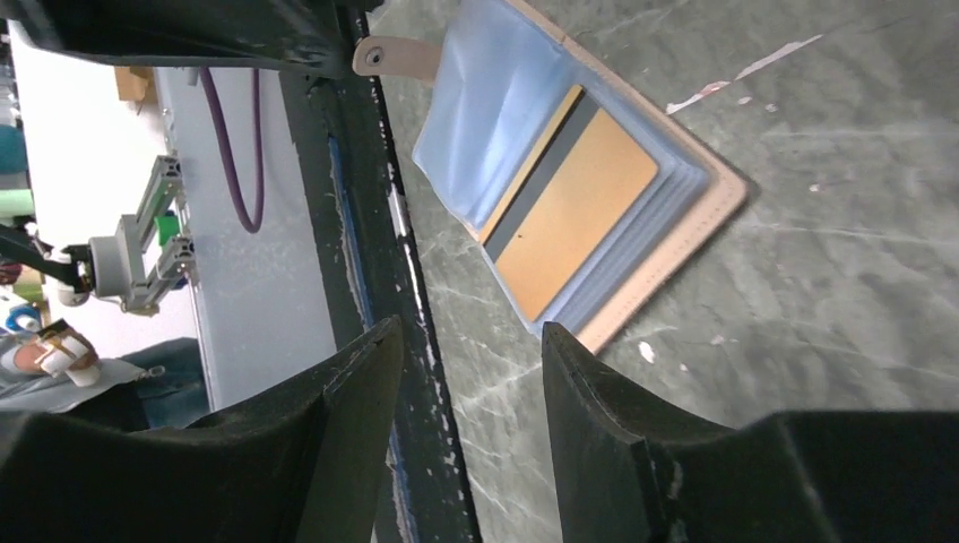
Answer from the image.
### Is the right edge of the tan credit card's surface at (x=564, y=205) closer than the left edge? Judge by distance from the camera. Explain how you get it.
Normal (right, down, forward): [-0.78, 0.02, -0.63]
Result: yes

